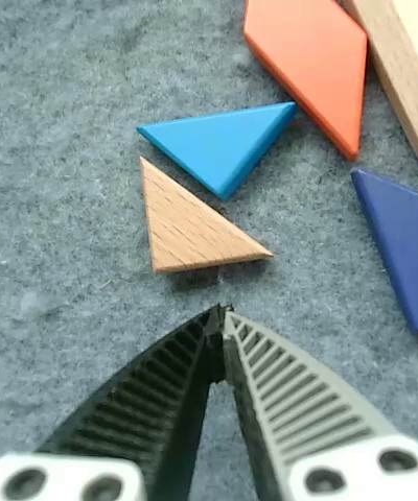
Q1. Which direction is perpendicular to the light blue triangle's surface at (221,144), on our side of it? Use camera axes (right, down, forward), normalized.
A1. x=-0.25, y=-0.09, z=-0.96

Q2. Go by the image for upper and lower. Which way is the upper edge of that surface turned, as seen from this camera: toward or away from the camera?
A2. Away.

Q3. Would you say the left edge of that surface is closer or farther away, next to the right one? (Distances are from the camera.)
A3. Farther away.

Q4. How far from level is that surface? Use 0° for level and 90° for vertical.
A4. 1°.

